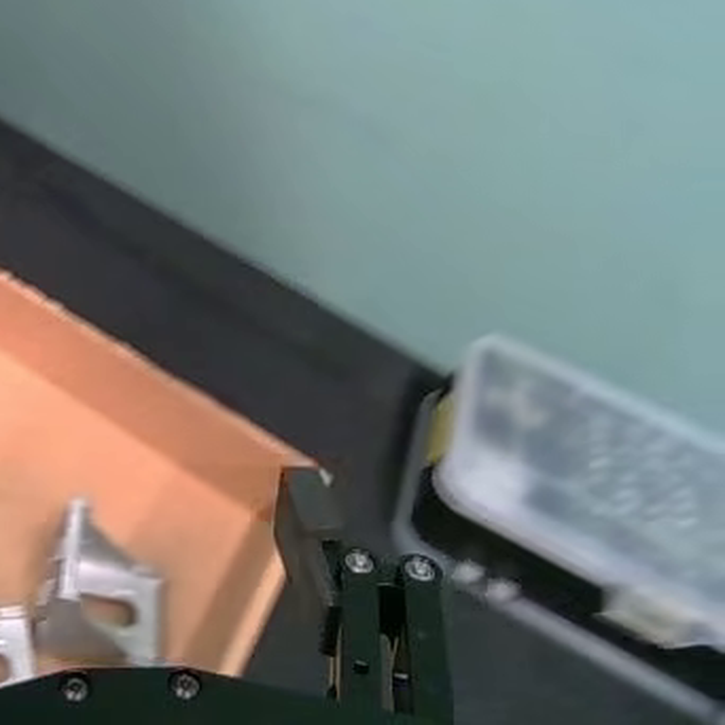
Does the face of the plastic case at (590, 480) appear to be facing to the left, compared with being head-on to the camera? nope
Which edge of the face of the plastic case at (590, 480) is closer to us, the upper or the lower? the lower edge
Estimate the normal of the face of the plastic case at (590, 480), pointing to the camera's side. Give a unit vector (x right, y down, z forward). (0.41, -0.60, -0.69)
